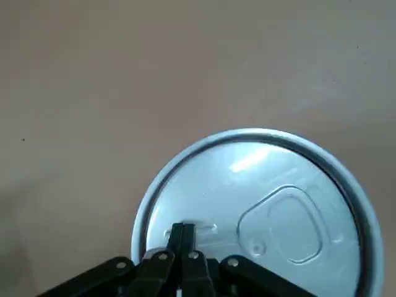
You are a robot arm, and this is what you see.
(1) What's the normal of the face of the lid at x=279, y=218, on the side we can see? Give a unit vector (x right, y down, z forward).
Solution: [-0.01, -0.13, -0.99]
